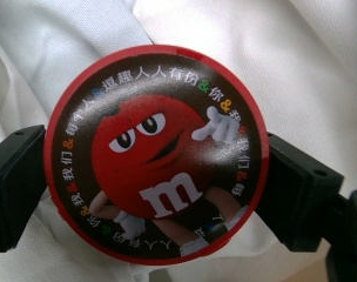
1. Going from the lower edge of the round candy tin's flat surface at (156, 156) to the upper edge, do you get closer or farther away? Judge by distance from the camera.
closer
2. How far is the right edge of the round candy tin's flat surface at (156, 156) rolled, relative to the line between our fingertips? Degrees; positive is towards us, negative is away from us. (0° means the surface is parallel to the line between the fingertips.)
2
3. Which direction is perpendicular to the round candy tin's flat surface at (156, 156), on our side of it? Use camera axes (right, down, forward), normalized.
x=0.18, y=0.12, z=-0.98
